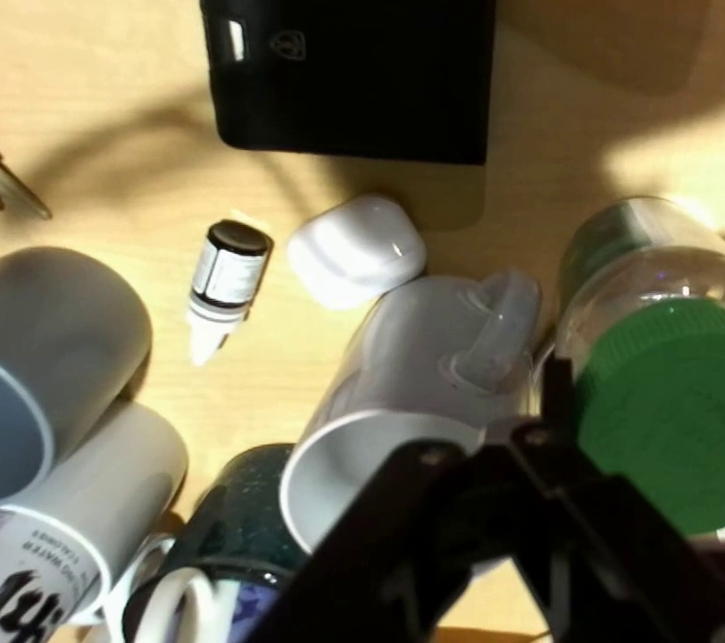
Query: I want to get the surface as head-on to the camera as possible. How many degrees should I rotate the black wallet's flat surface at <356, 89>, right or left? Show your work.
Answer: Normal (right, down, forward): [-0.17, 0.41, -0.89]
Result: turn it 11° right
